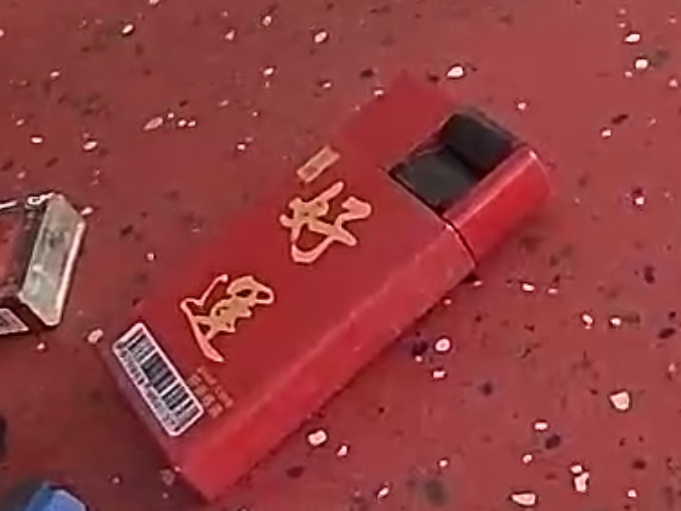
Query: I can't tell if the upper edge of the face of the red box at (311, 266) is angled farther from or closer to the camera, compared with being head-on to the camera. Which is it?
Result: Farther
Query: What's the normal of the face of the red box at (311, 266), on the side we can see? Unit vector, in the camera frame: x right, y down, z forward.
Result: [-0.41, -0.57, -0.71]
